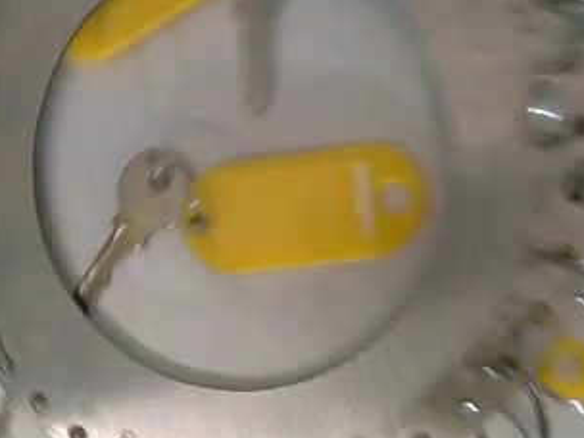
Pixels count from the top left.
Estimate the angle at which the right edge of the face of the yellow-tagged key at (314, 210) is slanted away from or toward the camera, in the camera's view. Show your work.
Normal (right, down, forward): [-0.12, -0.07, -0.99]
Result: toward the camera by 5 deg
